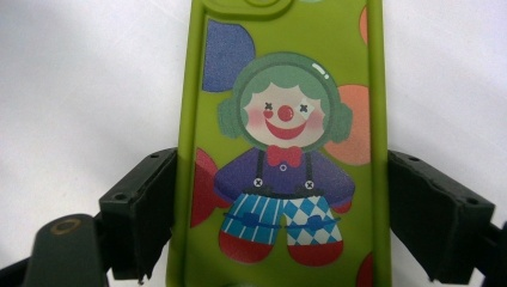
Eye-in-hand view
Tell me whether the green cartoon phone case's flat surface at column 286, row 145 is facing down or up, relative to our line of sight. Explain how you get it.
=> Normal (right, down, forward): (-0.02, -0.16, -0.99)
Result: Up.
